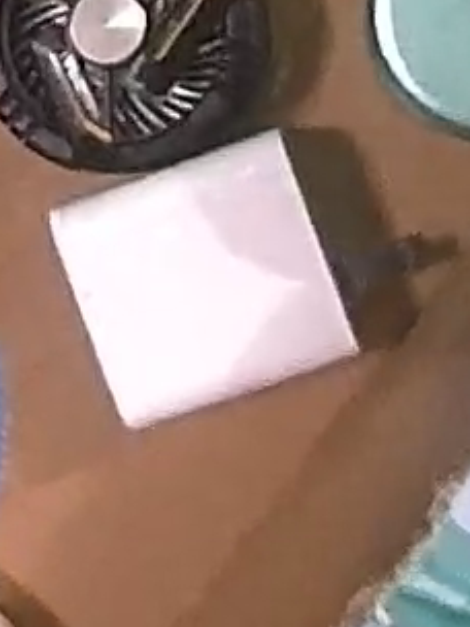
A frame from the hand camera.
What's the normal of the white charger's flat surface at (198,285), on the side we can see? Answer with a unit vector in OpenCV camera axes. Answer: (-0.11, 0.13, -0.99)
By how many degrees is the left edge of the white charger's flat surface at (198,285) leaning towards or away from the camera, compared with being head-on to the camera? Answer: 8° away from the camera.
